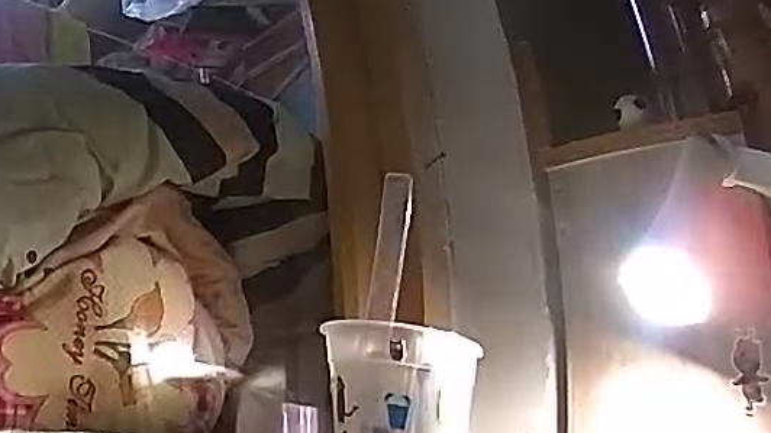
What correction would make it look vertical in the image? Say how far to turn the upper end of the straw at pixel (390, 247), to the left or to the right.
Turn it 8 degrees left.
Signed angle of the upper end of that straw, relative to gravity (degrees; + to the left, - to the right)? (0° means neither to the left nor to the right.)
-13
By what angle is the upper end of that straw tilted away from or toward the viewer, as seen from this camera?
1 degree away.
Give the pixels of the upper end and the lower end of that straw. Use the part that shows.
(399, 172) and (378, 323)
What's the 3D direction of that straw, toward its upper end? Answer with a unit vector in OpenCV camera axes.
x=0.21, y=-0.98, z=0.05
